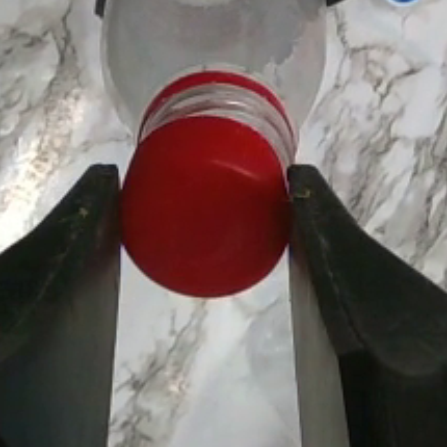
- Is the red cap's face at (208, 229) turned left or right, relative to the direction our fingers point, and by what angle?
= 3° right.
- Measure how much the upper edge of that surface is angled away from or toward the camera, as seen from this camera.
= 30° toward.
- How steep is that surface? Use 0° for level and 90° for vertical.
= 16°.
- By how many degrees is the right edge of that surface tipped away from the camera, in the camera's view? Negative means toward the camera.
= 1
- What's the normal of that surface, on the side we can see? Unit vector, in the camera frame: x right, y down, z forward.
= [0.04, 0.49, -0.87]
